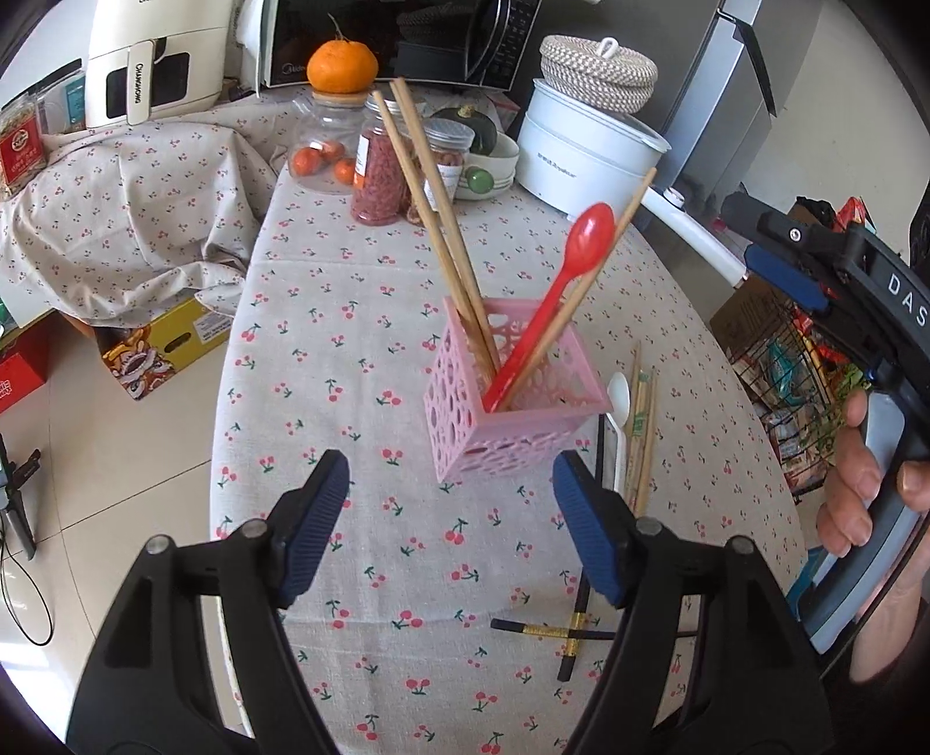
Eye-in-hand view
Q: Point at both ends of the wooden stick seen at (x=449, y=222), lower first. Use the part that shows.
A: (x=498, y=371) and (x=395, y=78)
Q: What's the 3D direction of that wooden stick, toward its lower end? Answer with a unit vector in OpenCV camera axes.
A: x=0.28, y=0.71, z=0.64
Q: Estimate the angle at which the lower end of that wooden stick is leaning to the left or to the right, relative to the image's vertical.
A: right by 19°
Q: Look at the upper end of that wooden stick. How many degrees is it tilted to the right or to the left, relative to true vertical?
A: left by 33°
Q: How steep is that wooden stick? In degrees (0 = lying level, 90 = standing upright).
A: 56°
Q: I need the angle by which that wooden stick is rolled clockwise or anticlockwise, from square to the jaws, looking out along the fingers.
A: anticlockwise by 20°
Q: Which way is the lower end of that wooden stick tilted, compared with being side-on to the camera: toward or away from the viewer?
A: away
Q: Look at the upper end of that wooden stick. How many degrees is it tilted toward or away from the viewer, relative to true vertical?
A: away by 10°
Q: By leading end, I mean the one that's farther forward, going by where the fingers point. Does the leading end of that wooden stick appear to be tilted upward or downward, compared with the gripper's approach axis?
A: down
